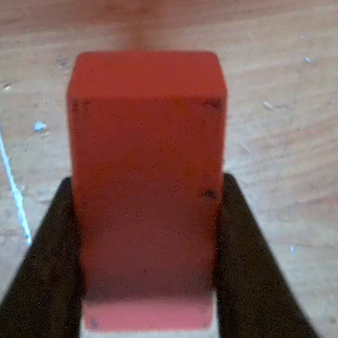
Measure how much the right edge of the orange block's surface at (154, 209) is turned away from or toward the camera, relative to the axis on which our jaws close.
3 deg away
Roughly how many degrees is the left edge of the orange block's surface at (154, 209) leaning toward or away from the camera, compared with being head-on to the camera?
4 deg toward
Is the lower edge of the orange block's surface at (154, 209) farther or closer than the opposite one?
farther
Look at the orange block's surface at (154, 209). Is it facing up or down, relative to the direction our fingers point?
up
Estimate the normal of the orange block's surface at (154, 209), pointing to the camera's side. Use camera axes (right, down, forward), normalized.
[0.08, 0.60, -0.80]
